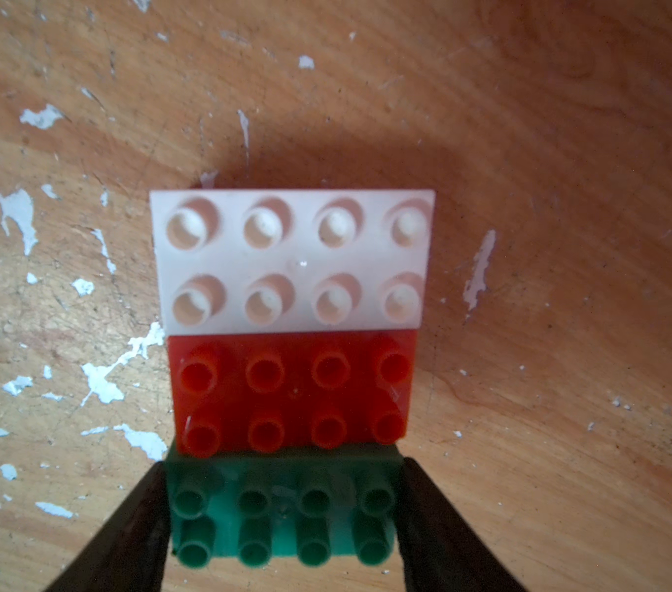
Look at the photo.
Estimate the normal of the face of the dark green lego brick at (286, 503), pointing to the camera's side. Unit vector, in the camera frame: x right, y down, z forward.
[0.16, 0.23, -0.96]
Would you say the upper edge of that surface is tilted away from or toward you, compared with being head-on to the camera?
toward
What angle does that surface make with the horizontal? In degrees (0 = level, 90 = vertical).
4°
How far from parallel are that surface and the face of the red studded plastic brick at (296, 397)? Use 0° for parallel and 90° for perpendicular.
3°
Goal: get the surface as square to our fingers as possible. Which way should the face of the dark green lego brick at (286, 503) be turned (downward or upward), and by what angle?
turn it 14° down
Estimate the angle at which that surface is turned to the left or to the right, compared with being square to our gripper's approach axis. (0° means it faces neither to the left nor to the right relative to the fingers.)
1° right
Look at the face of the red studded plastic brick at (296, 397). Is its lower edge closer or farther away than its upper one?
farther away
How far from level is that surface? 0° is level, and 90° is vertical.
1°
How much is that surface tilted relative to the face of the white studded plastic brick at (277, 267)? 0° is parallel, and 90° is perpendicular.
2°
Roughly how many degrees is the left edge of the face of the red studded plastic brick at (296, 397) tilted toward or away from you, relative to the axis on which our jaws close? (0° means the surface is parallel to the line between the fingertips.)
4° toward
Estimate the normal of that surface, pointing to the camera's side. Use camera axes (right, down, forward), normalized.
[0.20, 0.26, -0.94]
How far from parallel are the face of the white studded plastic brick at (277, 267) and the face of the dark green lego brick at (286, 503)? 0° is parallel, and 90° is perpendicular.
2°
